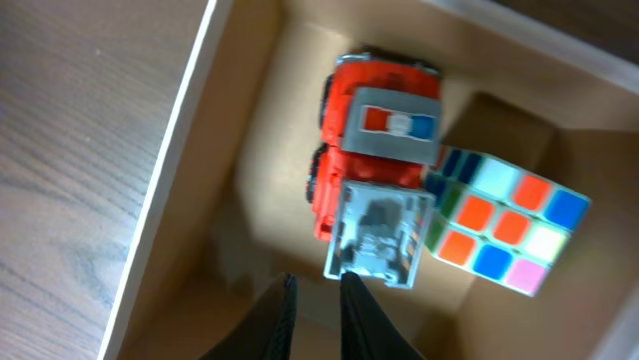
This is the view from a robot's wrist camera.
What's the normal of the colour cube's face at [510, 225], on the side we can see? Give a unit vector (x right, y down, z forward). (-0.04, 0.19, -0.98)
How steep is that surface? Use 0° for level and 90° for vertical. 2 degrees
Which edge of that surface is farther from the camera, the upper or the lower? the lower edge
